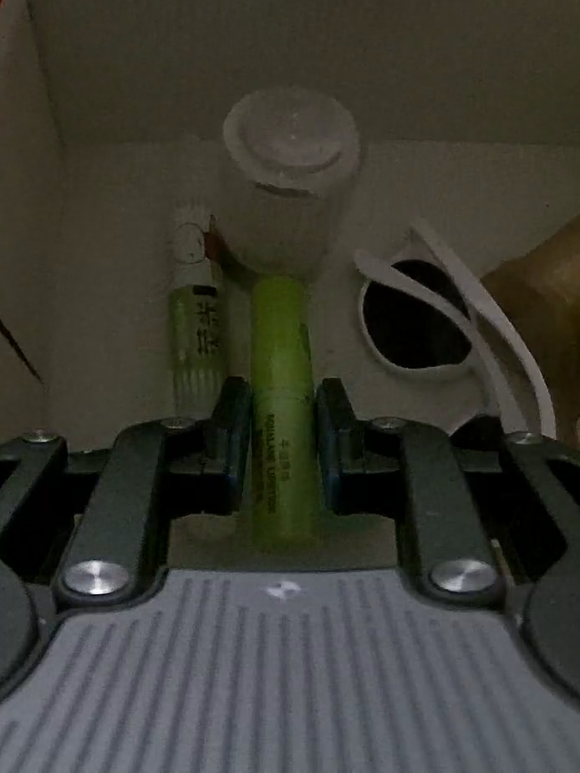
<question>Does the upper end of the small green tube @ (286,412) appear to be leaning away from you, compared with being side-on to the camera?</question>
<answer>yep</answer>
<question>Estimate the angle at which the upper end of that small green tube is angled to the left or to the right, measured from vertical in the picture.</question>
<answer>4° left</answer>
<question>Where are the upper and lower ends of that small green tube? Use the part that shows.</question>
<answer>(277,276) and (294,548)</answer>
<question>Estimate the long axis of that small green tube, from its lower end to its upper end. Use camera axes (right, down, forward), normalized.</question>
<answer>(-0.06, -0.80, 0.59)</answer>
